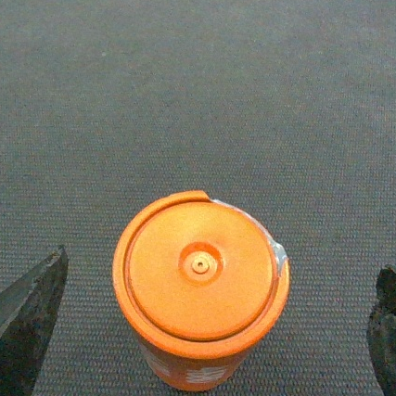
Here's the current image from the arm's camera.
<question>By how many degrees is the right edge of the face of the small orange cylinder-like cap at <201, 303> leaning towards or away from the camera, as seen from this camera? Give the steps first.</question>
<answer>Normal (right, down, forward): (0.06, -0.52, -0.85)
Result: away from the camera by 4°</answer>
